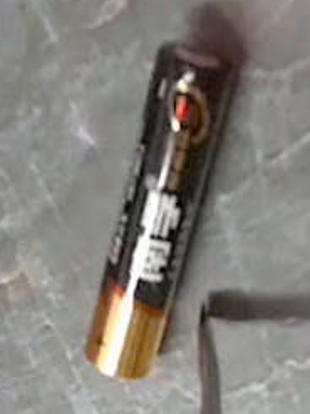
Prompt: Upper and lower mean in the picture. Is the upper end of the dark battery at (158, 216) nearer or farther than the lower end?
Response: nearer

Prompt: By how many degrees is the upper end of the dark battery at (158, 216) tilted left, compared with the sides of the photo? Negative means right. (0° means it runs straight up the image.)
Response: -15

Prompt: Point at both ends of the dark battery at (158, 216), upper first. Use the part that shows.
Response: (202, 48) and (116, 377)

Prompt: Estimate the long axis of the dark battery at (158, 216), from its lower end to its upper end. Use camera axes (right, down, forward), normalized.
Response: [0.26, -0.91, -0.32]

